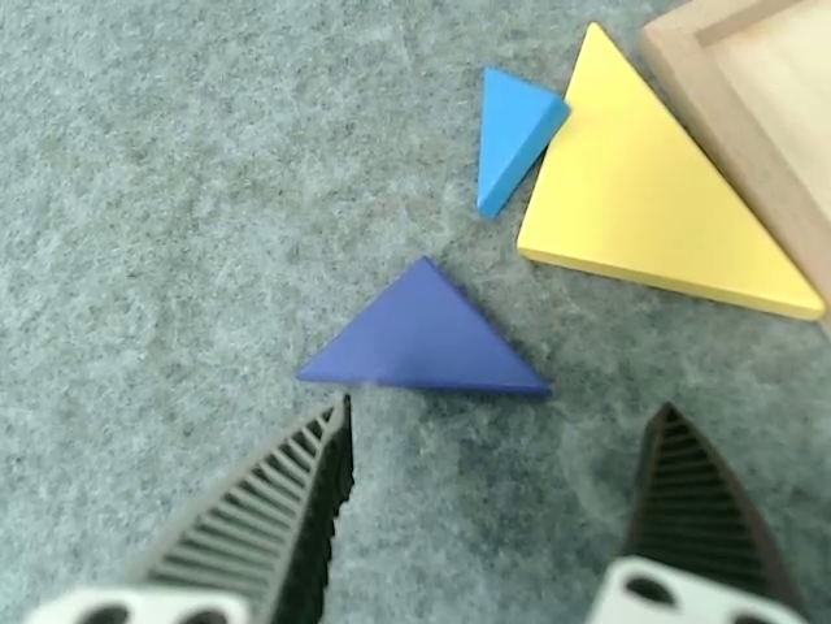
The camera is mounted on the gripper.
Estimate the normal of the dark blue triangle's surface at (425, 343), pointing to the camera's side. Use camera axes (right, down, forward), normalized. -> [-0.31, -0.23, -0.92]
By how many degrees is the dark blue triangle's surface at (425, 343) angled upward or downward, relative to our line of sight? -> up by 11 degrees
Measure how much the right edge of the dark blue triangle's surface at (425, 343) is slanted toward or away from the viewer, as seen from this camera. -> toward by 18 degrees
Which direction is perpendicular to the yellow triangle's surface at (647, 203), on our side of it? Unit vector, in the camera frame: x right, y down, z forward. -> [-0.29, -0.25, -0.92]
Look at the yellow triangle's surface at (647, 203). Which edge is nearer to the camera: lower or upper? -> lower
